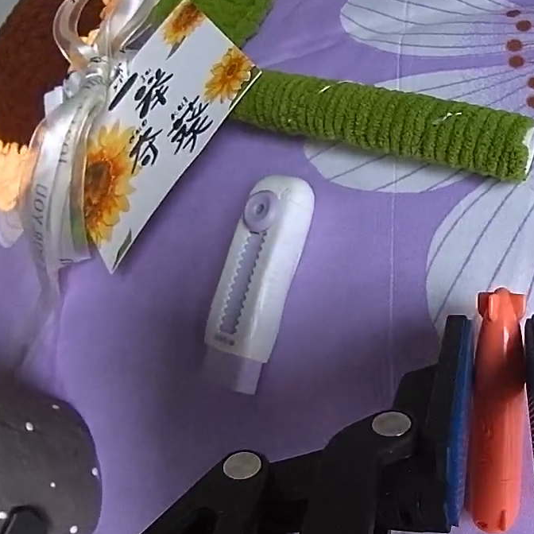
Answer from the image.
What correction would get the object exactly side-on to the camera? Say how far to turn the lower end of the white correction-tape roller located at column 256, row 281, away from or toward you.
turn it away from me by 4 deg
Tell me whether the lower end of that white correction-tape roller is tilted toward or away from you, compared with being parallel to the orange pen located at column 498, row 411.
toward
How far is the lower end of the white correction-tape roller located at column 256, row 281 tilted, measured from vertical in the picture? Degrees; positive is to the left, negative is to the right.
17
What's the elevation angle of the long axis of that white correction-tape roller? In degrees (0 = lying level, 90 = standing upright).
3 deg
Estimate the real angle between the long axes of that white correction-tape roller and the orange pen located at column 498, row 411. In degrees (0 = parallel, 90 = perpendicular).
21 deg
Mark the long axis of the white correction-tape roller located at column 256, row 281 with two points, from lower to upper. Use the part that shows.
column 228, row 388 and column 291, row 175
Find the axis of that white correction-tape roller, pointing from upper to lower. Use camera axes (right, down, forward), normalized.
[-0.31, 0.94, -0.09]
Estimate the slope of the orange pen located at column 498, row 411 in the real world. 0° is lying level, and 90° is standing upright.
23 deg
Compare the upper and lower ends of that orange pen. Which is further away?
lower
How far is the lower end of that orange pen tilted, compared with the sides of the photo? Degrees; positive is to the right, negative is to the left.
-2
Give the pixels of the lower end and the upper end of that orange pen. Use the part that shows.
column 494, row 533 and column 501, row 288
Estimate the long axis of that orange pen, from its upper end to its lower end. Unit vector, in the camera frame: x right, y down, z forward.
[-0.01, 0.99, 0.11]
